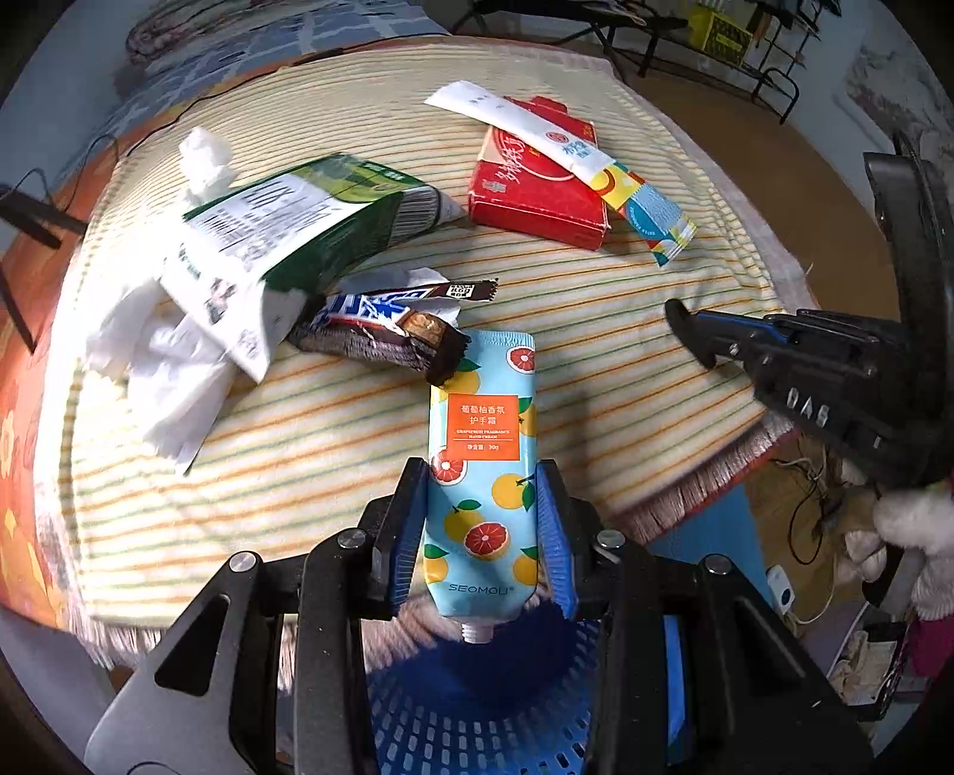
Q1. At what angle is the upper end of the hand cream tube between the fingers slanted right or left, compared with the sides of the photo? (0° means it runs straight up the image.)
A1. 3° right

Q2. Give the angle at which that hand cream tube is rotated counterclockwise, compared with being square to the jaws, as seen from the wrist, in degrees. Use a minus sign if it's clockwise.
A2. -4

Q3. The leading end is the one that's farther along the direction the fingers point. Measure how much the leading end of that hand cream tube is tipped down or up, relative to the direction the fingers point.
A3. 52° up

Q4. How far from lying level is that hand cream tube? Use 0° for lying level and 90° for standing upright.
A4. 1°

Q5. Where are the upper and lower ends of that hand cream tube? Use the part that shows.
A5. (x=490, y=330) and (x=474, y=642)

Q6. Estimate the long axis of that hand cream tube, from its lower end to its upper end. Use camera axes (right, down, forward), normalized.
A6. x=0.05, y=-0.93, z=0.36

